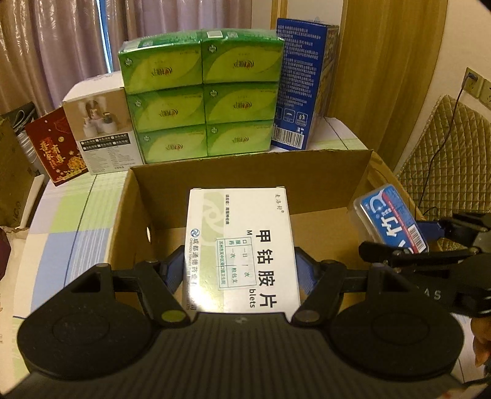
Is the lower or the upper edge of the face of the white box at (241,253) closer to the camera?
Lower
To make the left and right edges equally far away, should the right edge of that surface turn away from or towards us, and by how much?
Turn it towards us by 1°
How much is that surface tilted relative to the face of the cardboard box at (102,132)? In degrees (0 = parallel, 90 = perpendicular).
81°
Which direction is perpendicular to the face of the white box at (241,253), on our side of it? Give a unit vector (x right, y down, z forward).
[0.03, -0.52, -0.85]
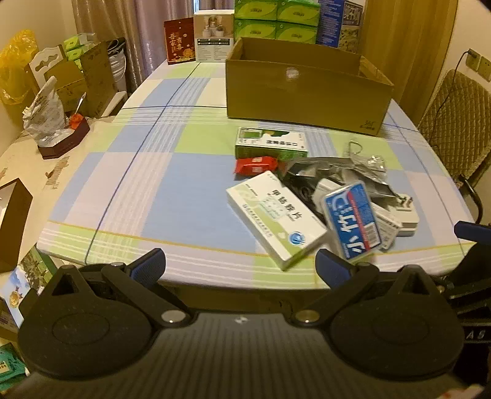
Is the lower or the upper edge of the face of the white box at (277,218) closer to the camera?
Lower
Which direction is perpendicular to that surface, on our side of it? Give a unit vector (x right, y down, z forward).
[0.02, -0.61, -0.79]
